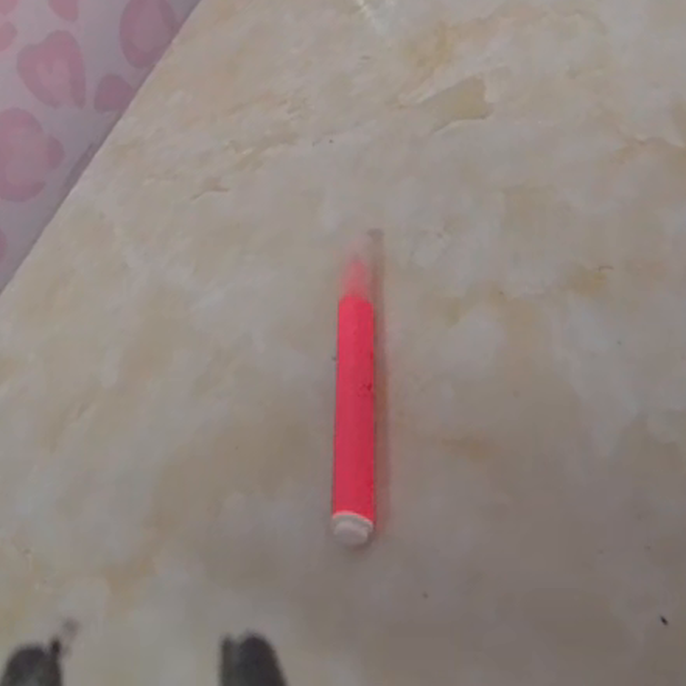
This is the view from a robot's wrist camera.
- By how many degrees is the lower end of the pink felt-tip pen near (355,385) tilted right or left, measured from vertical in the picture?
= Left by 1 degree
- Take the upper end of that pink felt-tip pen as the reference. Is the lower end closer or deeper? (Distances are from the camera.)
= Closer
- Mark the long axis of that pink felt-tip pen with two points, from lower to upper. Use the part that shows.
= (353,546) and (358,233)
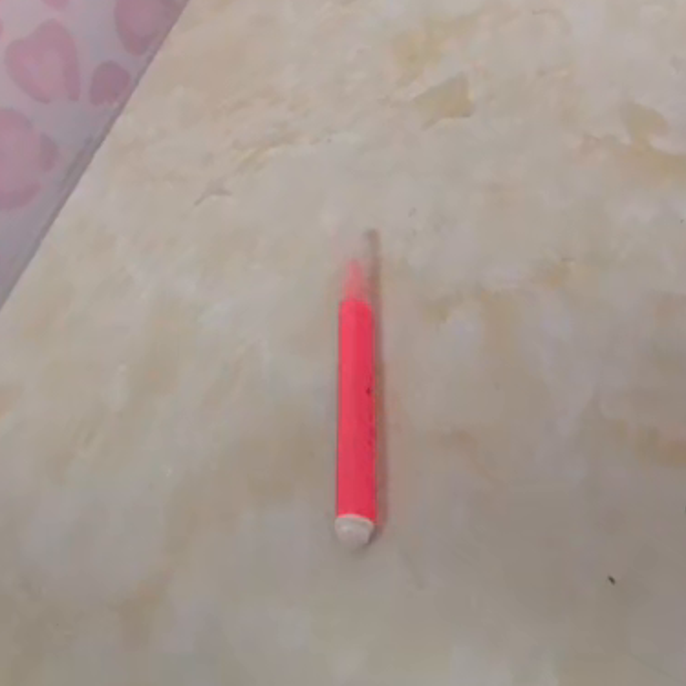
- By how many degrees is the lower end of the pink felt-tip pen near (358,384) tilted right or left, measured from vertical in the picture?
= 0 degrees
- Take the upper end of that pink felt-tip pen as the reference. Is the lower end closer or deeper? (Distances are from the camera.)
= Closer
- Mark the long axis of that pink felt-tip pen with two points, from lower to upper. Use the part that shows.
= (358,546) and (358,234)
